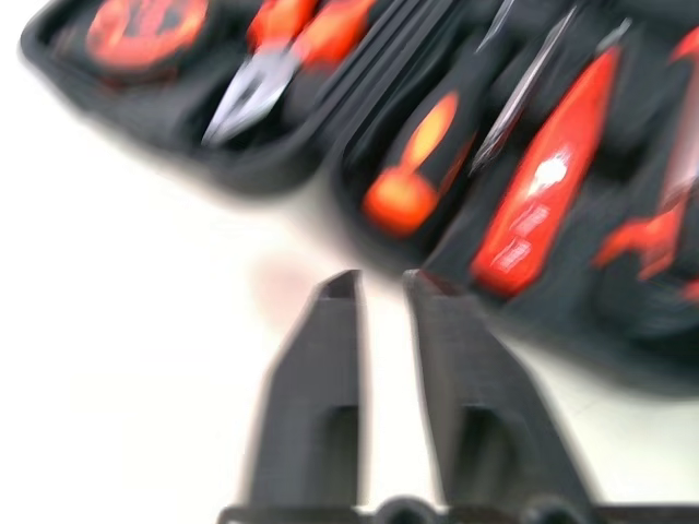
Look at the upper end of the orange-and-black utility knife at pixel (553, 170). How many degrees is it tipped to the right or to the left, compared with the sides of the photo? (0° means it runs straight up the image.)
Right by 26 deg
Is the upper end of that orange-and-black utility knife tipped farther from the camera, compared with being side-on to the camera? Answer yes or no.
Yes
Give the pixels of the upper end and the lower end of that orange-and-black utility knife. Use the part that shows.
(627, 21) and (493, 291)
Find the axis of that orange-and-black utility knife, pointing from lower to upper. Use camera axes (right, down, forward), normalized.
x=0.52, y=-0.79, z=0.32
